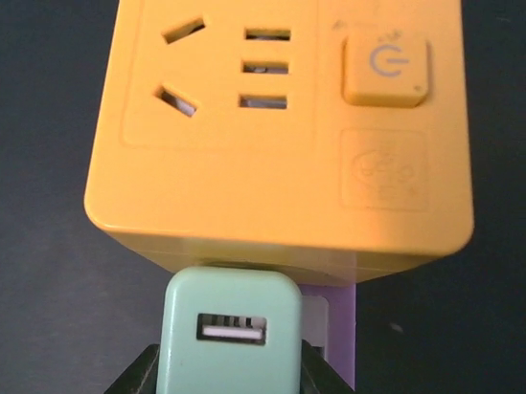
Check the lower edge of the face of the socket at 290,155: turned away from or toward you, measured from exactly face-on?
toward
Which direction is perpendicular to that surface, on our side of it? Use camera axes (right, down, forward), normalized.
[0.07, -0.30, -0.95]
